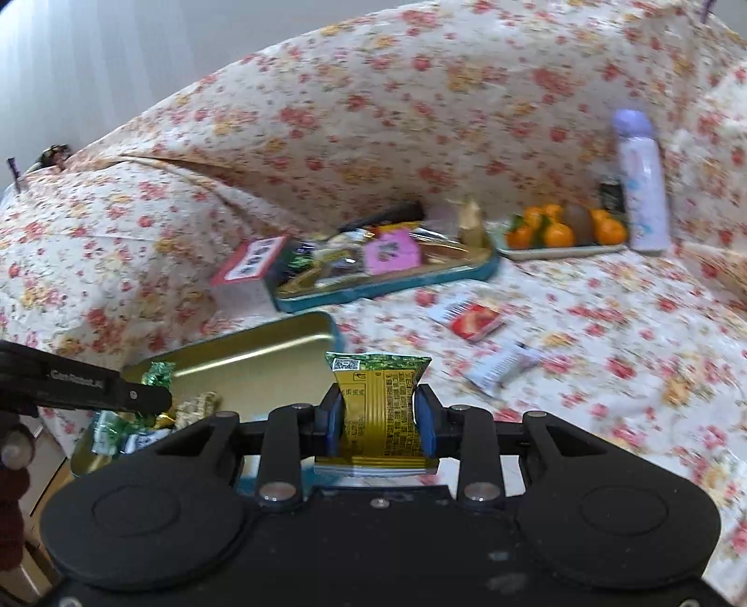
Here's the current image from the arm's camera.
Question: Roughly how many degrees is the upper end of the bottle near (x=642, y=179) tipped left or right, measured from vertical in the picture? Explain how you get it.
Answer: Ends: upper (x=629, y=108); lower (x=648, y=251)
Result: left by 8°

